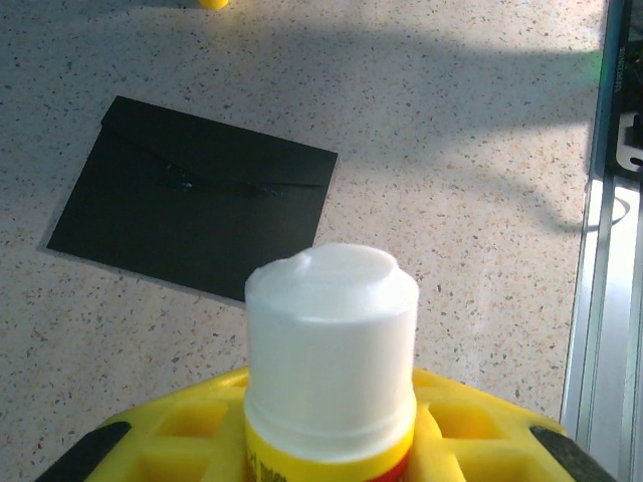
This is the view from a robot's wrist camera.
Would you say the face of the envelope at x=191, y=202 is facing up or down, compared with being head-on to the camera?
Up.
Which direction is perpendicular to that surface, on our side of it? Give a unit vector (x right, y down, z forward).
(0.06, -0.25, -0.97)
